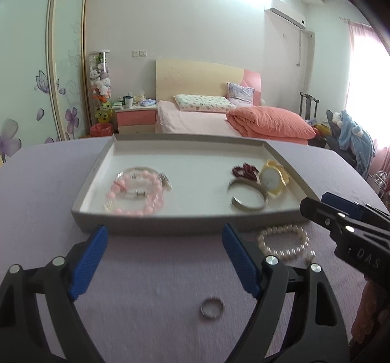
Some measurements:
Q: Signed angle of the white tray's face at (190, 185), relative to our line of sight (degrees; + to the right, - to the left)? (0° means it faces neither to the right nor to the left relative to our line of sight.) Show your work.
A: Normal (right, down, forward): x=0.13, y=-0.79, z=-0.60
Result: 10
